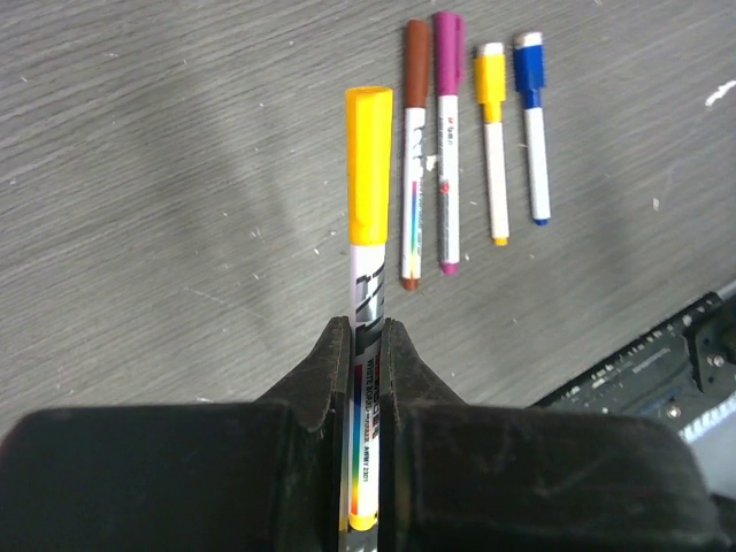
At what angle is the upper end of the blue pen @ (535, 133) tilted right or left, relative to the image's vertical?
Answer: 5 degrees left
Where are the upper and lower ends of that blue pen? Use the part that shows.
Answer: (525, 33) and (543, 224)
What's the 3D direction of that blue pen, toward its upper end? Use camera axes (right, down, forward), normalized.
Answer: x=-0.21, y=-0.92, z=-0.33
